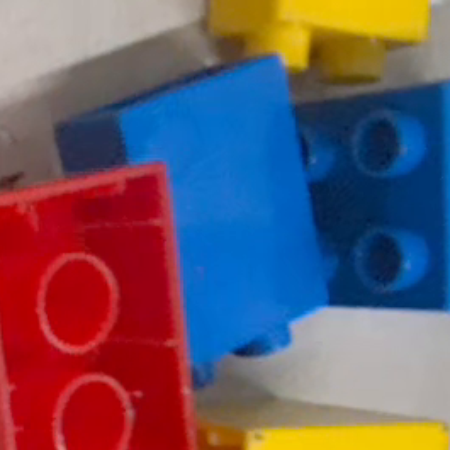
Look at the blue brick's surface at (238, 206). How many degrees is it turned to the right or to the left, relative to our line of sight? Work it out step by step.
Normal (right, down, forward): [0.67, 0.00, -0.75]
Result: 42 deg to the right.

